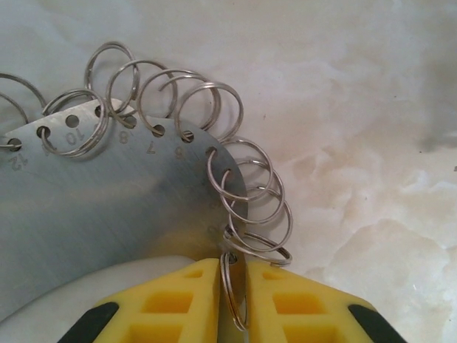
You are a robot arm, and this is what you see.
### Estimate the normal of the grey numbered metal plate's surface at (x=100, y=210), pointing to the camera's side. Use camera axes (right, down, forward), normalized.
[0.10, 0.02, -0.99]

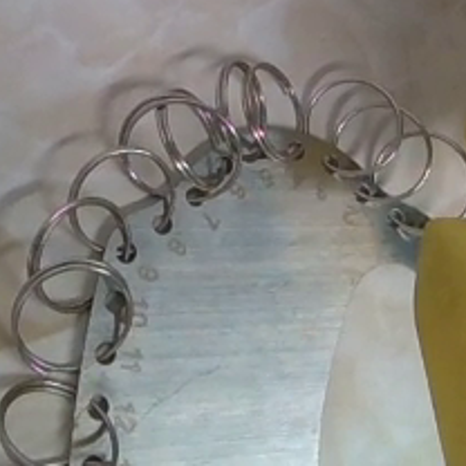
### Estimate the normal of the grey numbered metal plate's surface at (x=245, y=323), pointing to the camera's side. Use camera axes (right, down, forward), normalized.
[0.36, -0.14, -0.92]

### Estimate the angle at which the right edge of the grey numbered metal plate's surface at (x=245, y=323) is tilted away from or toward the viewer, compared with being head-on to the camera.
Away by 22°

